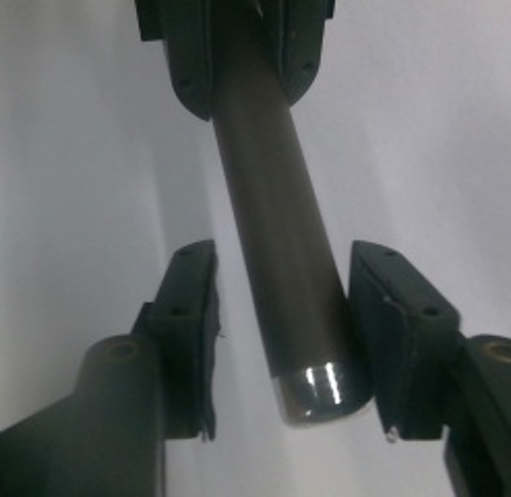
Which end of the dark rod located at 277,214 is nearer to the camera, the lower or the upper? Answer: lower
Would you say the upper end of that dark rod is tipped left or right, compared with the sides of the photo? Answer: left
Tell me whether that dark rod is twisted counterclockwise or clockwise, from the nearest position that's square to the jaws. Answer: counterclockwise
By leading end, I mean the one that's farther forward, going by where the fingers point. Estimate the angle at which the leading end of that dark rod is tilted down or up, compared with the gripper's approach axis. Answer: up by 54°
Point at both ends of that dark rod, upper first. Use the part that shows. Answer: 220,1 and 330,418
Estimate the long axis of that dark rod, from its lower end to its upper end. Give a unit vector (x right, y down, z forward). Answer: x=-0.22, y=-0.93, z=0.29
